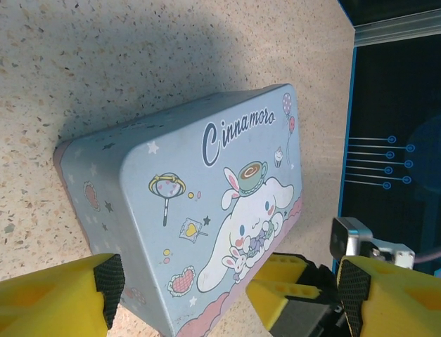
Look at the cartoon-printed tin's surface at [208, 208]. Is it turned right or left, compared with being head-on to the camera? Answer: Right
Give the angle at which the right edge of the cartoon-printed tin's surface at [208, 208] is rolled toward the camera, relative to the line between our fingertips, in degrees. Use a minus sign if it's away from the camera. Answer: -53
